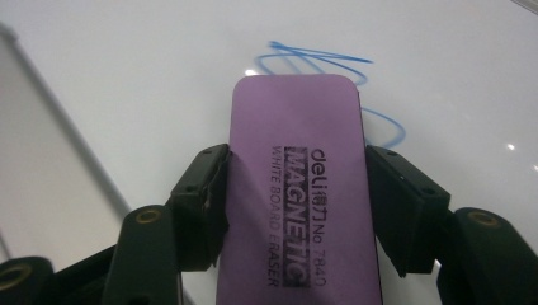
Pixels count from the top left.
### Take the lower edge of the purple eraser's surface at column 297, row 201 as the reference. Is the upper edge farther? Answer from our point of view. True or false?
True.

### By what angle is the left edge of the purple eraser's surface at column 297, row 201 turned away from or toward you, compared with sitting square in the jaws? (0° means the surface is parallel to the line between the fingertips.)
Away by 4°.

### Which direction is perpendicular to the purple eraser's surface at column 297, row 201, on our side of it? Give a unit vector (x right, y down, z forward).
(-0.06, -0.31, -0.95)

